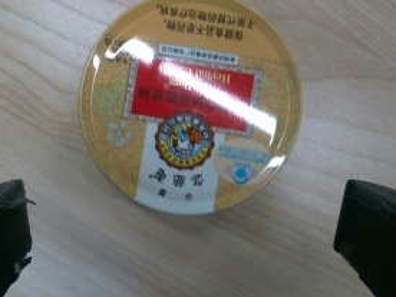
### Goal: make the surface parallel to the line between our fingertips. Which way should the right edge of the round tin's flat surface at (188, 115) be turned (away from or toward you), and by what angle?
Turn it away from me by 1 degree.

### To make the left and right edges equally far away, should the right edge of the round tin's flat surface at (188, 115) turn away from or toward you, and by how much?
Turn it toward me by 5 degrees.

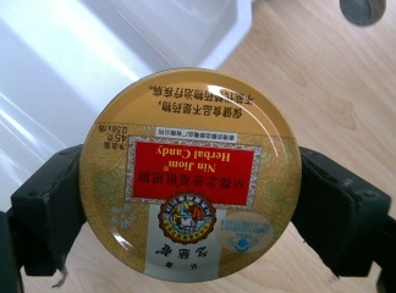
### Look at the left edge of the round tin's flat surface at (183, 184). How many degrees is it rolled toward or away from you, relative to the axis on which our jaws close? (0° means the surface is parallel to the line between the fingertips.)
Away by 1 degree.

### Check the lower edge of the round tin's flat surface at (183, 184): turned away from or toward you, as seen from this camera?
Away.

